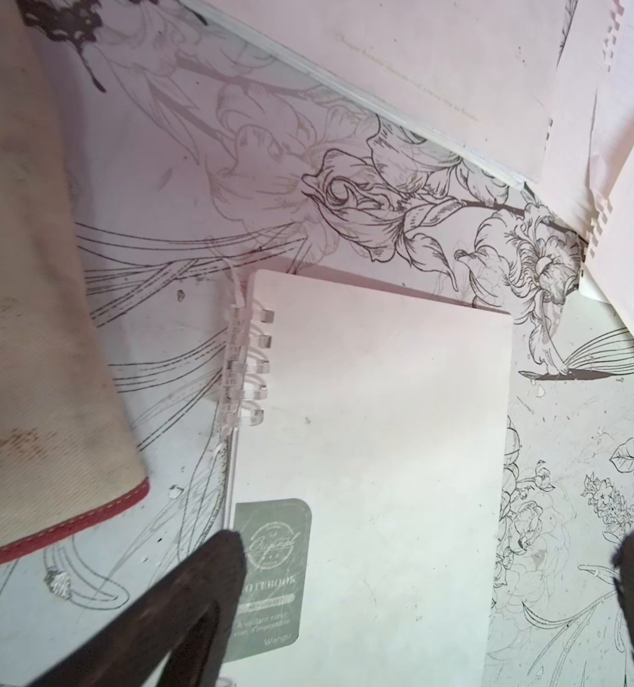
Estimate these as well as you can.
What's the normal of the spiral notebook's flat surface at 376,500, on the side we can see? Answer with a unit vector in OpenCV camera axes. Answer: (0.26, 0.04, -0.96)
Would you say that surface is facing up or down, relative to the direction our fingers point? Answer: up
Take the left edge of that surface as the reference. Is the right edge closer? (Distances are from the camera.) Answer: nope
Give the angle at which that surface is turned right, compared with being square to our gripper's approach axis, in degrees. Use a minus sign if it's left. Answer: 35
